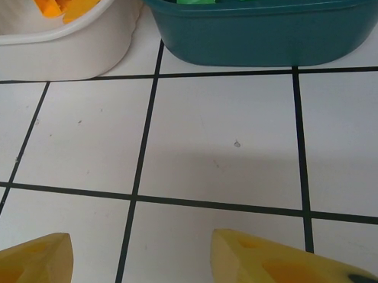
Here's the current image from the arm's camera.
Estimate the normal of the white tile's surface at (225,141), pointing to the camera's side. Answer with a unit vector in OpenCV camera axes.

x=-0.11, y=-0.47, z=-0.88

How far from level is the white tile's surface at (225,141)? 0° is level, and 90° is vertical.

0°

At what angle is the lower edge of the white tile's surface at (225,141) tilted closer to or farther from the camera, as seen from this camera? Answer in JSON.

{"direction": "closer", "degrees": 28}

